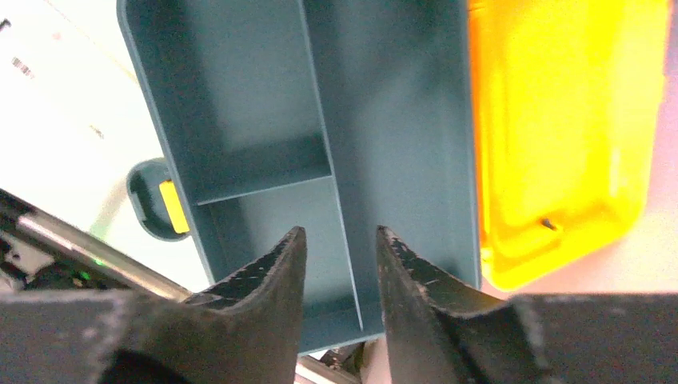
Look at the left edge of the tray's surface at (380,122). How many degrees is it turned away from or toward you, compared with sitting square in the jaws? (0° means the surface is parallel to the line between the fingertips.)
11° toward

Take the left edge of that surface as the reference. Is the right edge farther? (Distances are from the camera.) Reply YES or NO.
YES

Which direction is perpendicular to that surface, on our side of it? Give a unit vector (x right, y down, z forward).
(0.18, 0.27, -0.94)

